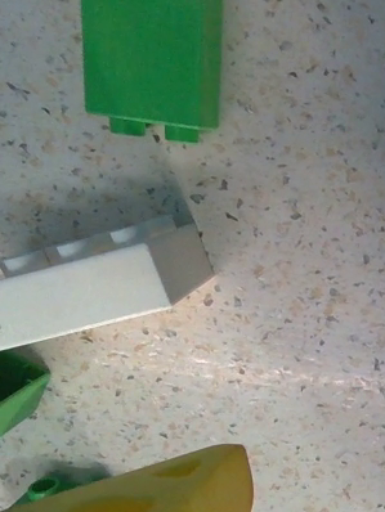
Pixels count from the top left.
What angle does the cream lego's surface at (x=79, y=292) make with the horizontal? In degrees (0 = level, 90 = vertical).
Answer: 1 deg
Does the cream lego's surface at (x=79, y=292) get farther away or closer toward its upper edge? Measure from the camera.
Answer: closer
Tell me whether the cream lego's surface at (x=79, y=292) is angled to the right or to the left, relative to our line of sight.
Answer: left
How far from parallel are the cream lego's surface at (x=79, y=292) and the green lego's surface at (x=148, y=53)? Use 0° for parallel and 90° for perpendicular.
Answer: 1 deg
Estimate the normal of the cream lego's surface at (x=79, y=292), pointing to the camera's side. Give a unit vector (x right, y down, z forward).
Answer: x=-0.39, y=0.22, z=-0.89
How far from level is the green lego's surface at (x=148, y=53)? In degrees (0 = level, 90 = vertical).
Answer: 1 deg
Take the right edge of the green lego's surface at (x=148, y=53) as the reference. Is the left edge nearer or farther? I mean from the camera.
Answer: farther
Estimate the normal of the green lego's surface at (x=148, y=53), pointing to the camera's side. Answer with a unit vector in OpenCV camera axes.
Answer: x=-0.37, y=0.23, z=-0.90
